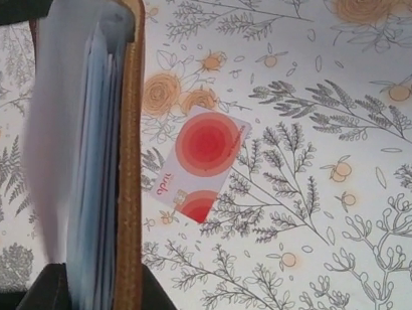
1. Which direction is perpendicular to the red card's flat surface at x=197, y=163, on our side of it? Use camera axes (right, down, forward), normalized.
x=-0.37, y=-0.25, z=-0.90
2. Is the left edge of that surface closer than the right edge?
no
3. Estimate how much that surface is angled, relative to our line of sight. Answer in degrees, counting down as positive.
-15
